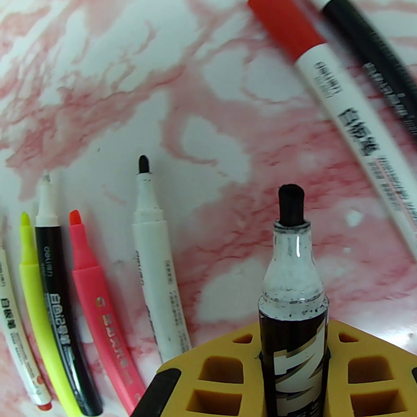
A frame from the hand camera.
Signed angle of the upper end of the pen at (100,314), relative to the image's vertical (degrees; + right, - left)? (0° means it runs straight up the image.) -18
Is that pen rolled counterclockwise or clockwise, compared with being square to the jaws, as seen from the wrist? counterclockwise
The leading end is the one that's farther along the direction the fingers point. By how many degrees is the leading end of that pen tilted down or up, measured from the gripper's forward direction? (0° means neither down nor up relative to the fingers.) 56 deg up
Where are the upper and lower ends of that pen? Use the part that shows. (75,210) and (141,411)
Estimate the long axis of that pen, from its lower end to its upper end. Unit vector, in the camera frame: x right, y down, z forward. x=-0.21, y=-0.98, z=0.06
